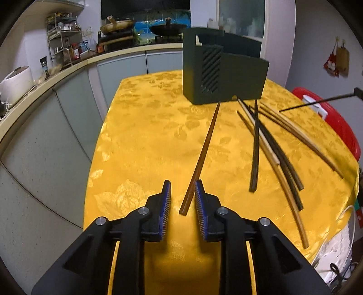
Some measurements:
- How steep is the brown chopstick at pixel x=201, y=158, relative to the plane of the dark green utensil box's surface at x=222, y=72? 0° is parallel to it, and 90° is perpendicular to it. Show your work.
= Ends: upper x=219, y=102; lower x=181, y=214
Axis, lower to upper (right, down, forward): x=0.33, y=-0.66, z=0.68
Other normal: x=0.31, y=0.67, z=-0.67
Result: 52 degrees
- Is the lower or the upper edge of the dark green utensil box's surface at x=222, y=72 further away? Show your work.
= Normal (right, down, forward): x=0.31, y=0.67, z=-0.67
Result: Lower
